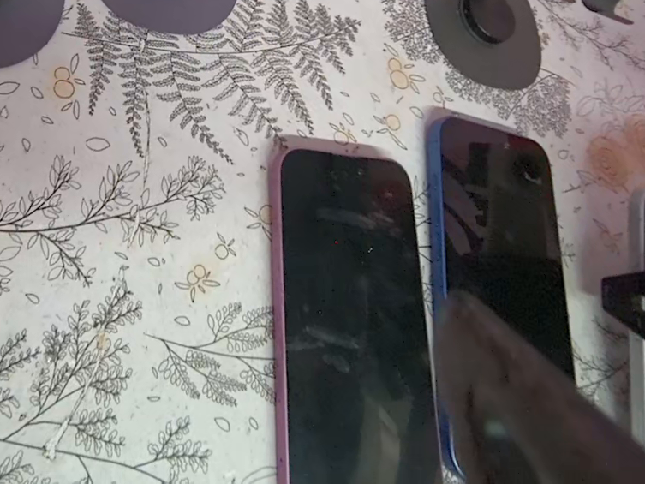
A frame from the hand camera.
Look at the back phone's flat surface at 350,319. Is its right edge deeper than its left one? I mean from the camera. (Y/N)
Y
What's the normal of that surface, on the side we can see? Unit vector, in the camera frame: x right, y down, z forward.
[0.53, -0.05, -0.85]
